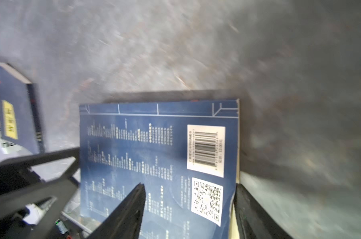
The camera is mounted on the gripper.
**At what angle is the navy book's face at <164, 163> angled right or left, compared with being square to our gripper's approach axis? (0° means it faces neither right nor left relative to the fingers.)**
29° left

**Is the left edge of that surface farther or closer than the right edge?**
Farther

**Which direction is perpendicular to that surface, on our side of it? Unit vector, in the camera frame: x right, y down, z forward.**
(-0.48, 0.03, -0.88)

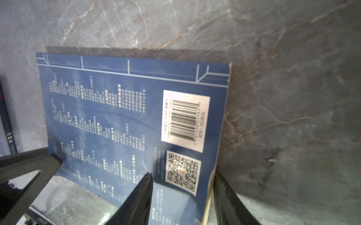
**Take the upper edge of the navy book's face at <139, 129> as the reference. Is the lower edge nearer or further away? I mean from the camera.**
Further away

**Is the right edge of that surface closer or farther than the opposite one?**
Closer

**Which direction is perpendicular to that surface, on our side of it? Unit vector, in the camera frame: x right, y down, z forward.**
(-0.35, 0.20, -0.92)

